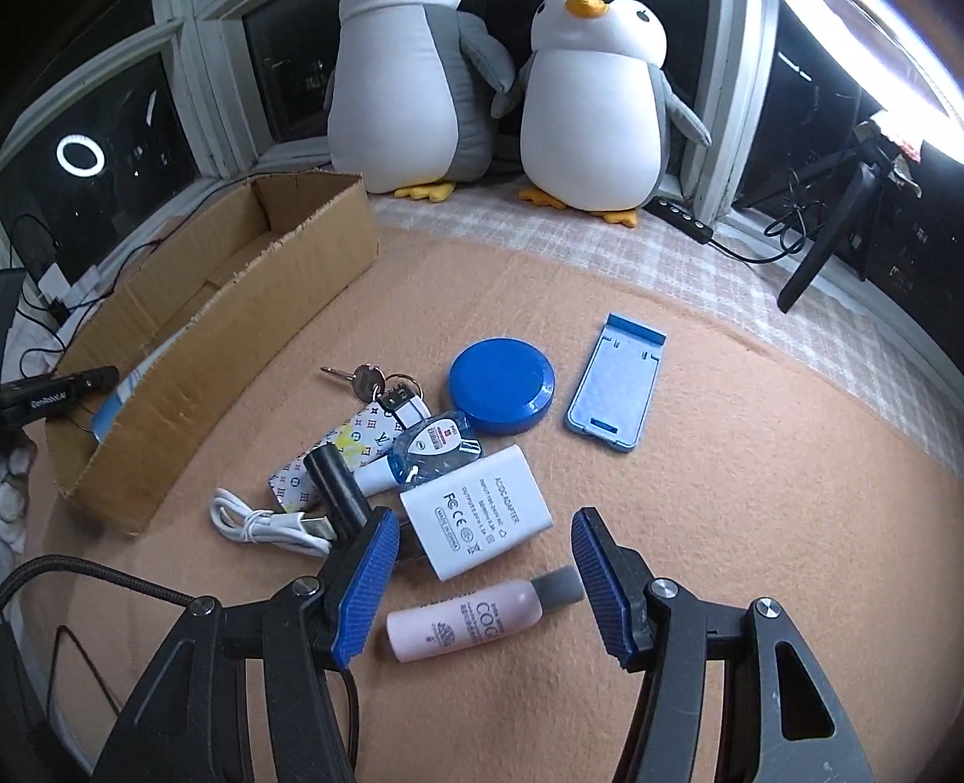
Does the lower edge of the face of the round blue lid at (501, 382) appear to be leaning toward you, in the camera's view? yes
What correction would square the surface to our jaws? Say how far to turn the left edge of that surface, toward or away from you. turn it toward me by 1 degree
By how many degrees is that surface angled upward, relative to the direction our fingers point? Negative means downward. 44
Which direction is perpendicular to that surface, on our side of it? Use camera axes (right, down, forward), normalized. [-0.02, -0.55, -0.84]
